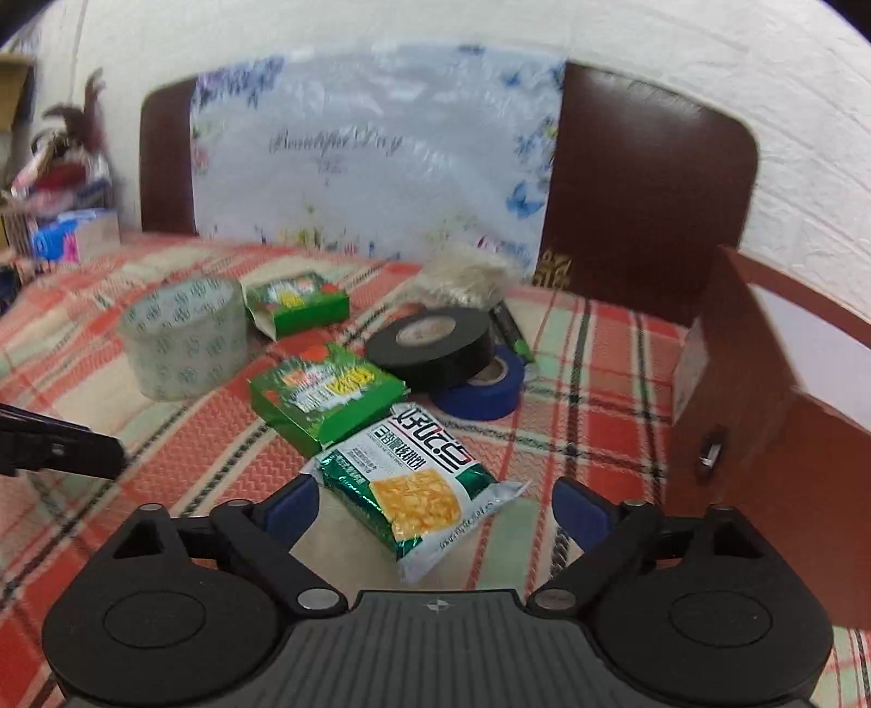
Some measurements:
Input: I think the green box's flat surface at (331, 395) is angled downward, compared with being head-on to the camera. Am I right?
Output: No
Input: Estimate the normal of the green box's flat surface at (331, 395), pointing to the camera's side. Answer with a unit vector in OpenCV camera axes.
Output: [0.09, -0.82, -0.56]
